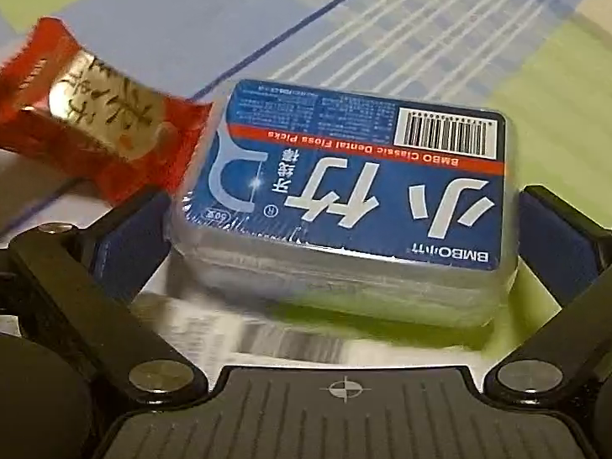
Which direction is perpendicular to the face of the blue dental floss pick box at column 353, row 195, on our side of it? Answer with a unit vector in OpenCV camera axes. [-0.09, -0.44, -0.90]
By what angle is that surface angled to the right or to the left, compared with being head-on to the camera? left by 2 deg
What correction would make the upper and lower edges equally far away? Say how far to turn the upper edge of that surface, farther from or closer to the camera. turn it closer to the camera by 29 deg
